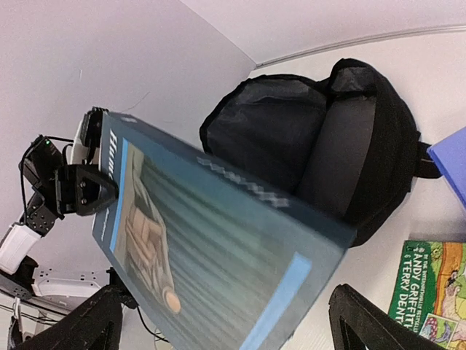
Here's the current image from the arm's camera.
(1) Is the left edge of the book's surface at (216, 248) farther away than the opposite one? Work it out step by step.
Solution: Normal (right, down, forward): (-0.61, 0.03, -0.79)
Result: Yes
